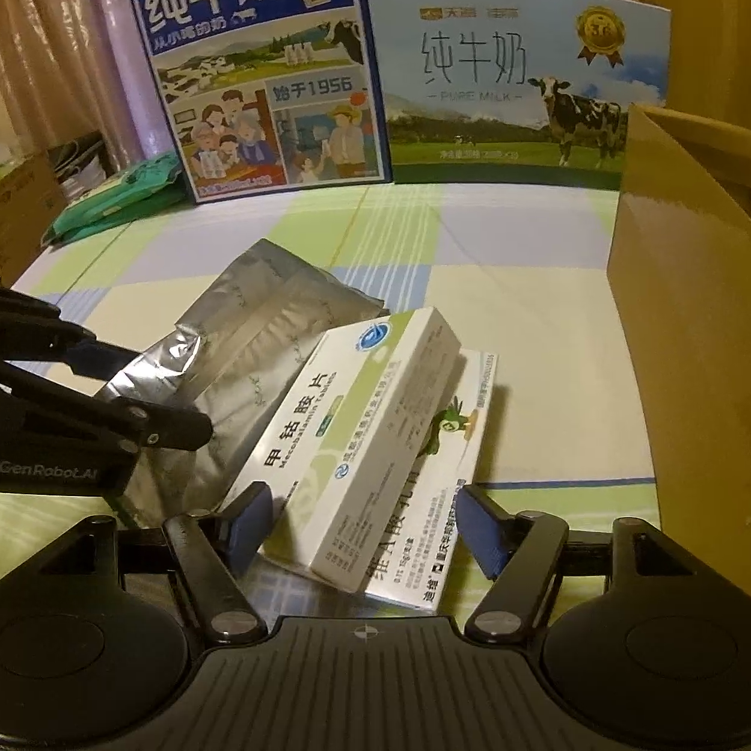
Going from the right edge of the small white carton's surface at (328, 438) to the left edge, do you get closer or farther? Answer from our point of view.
Farther.
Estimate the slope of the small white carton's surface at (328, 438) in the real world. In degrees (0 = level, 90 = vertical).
19°.
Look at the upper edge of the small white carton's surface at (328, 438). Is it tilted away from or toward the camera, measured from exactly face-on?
Away.
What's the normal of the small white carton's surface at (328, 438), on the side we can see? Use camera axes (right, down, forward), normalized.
[-0.43, -0.64, -0.64]
